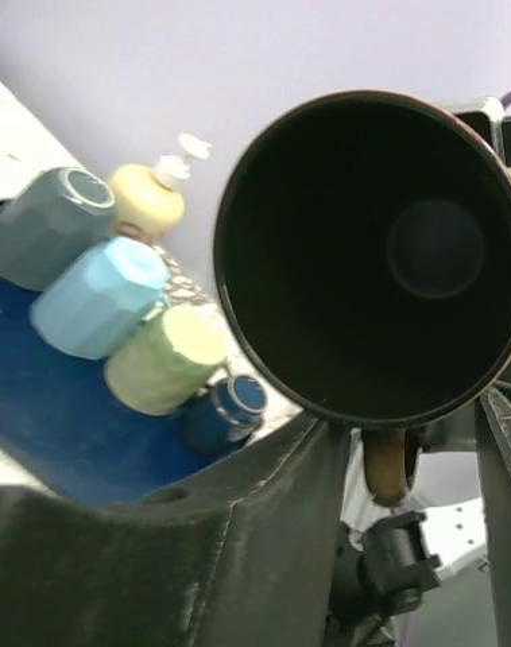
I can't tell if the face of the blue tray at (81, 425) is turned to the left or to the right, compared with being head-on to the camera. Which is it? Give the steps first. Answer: Normal (right, down, forward): (0.62, -0.58, -0.53)
Result: Right.
